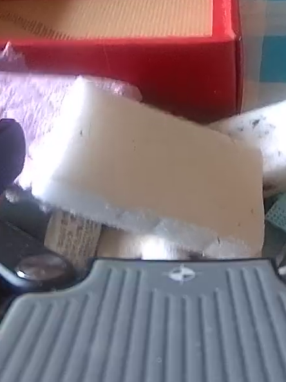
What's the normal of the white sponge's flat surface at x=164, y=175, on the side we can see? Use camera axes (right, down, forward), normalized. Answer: x=0.39, y=-0.49, z=-0.78
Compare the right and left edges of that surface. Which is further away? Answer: The right edge.
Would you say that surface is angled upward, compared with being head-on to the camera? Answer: Yes.
